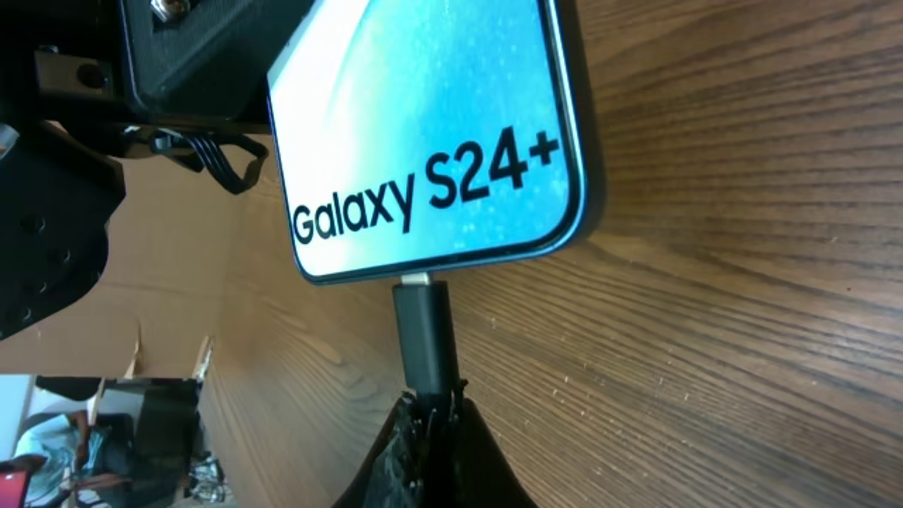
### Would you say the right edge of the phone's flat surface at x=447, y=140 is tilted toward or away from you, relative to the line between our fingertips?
Toward.

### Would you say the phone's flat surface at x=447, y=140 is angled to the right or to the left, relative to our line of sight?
Left.

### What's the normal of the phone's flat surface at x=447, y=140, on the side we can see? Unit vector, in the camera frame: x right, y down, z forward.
(-0.65, 0.11, -0.75)

